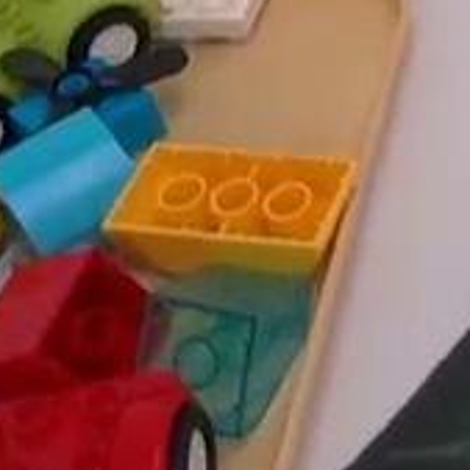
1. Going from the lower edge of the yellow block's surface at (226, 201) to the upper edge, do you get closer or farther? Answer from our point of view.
farther
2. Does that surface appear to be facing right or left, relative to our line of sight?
left
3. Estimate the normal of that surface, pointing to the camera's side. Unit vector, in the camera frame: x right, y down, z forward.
[-0.25, -0.59, -0.77]
